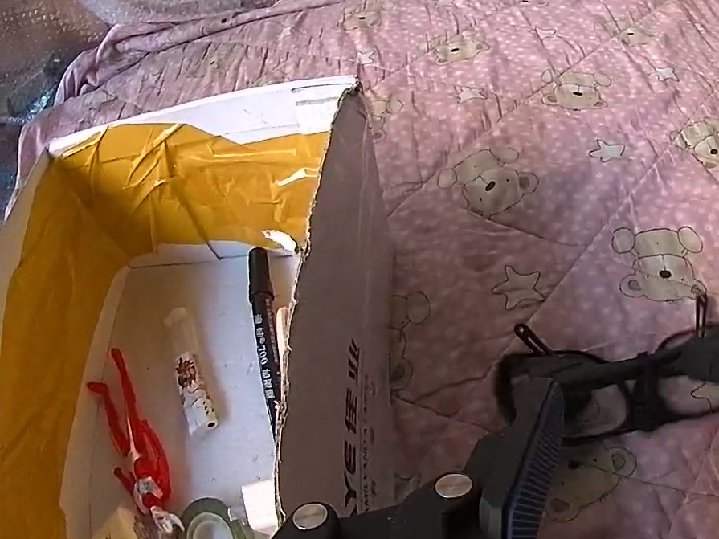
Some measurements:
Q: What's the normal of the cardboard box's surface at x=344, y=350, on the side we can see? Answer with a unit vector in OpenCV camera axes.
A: [0.96, -0.07, -0.28]
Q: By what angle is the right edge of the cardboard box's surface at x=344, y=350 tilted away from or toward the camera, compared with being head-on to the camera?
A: 71 degrees away
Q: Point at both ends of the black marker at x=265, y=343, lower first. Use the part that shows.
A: x=280, y=438 and x=259, y=247
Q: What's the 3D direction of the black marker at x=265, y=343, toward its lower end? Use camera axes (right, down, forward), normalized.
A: [0.16, 0.76, -0.63]
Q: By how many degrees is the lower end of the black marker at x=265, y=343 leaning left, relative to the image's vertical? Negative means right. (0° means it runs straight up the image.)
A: -6
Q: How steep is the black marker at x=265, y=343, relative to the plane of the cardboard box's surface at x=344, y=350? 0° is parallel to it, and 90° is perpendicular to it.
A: 16 degrees
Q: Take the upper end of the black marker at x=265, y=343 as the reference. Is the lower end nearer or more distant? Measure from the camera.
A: Nearer
